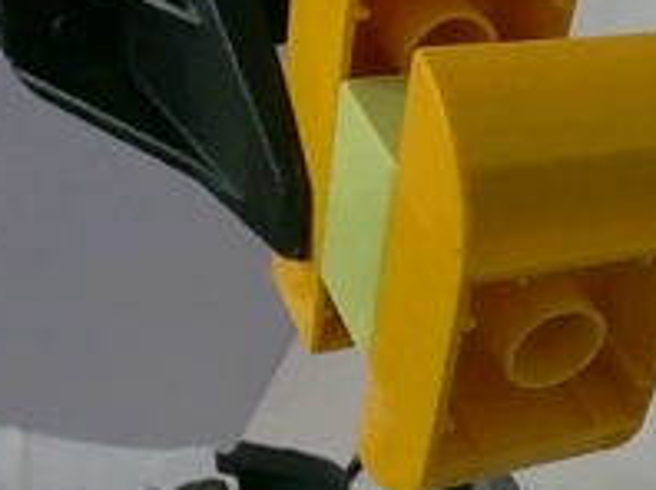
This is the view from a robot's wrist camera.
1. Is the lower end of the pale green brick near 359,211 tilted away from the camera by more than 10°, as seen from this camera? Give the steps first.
Ends: lower 347,347; upper 371,74
Axis, upper to lower (right, down, forward): (-0.07, 0.85, 0.52)
Result: Yes.
